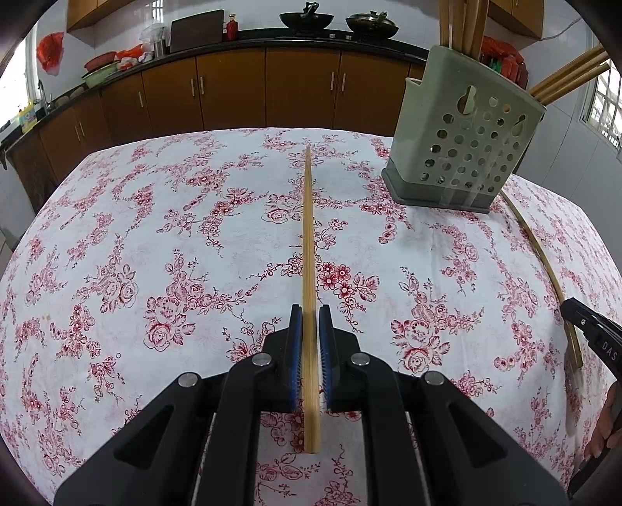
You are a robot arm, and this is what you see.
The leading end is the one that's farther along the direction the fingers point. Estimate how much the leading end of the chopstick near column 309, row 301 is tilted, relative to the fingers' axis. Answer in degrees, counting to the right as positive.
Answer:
-1
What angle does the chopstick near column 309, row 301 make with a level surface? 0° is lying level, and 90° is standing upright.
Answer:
0°
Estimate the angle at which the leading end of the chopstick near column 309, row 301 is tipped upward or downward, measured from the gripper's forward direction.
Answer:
Upward by 36°
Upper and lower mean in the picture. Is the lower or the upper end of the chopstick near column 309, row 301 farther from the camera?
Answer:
The upper end
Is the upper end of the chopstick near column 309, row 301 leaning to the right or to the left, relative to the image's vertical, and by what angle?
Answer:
To the left by 1°
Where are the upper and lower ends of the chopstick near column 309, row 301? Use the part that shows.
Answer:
column 307, row 146 and column 312, row 453
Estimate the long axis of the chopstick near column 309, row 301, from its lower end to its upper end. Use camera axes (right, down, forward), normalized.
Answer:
[-0.02, -0.78, 0.63]
